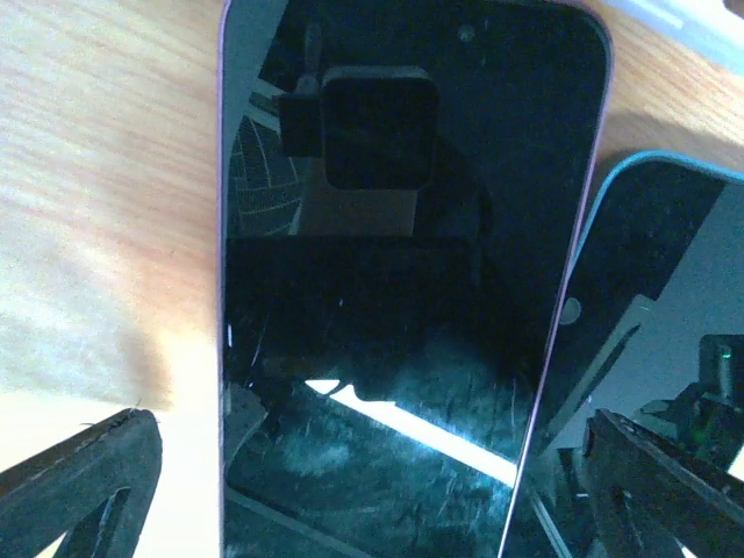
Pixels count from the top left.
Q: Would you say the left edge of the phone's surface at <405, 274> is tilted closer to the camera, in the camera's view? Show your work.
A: Normal (right, down, forward): (0.07, 0.29, -0.95)
Result: Yes
